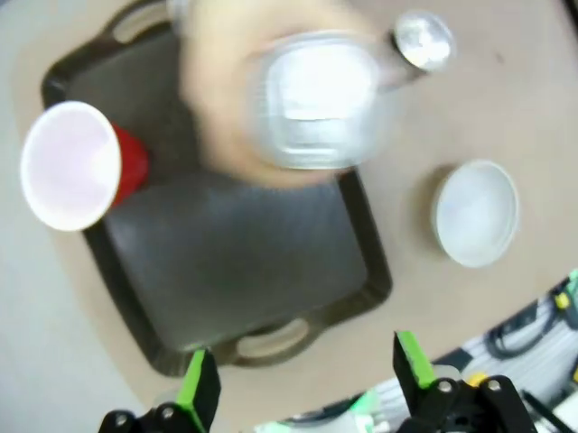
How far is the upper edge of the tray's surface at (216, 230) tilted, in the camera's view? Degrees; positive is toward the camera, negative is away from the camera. 11
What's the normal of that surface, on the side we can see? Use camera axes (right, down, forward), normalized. (0.08, 0.15, -0.99)
